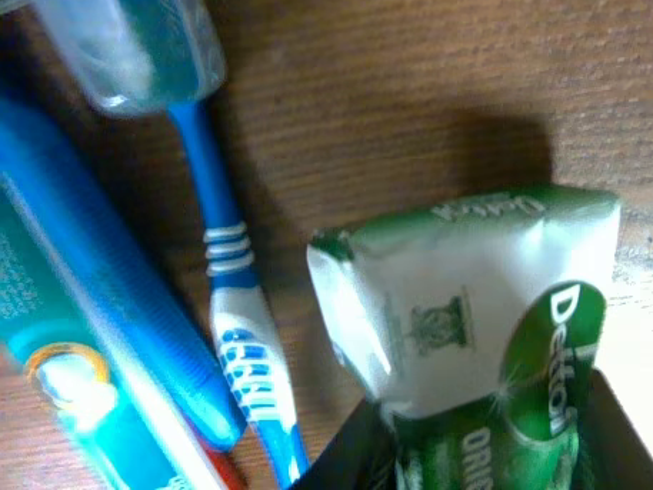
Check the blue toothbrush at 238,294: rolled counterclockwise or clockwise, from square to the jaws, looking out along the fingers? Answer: counterclockwise
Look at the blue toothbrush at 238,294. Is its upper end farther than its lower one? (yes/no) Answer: no
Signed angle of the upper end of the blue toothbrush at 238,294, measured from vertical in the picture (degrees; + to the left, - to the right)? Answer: 14
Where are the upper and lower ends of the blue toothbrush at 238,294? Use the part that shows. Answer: 192,103 and 287,487
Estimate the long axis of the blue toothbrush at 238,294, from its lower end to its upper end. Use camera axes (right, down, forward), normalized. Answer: [-0.19, -0.96, -0.18]
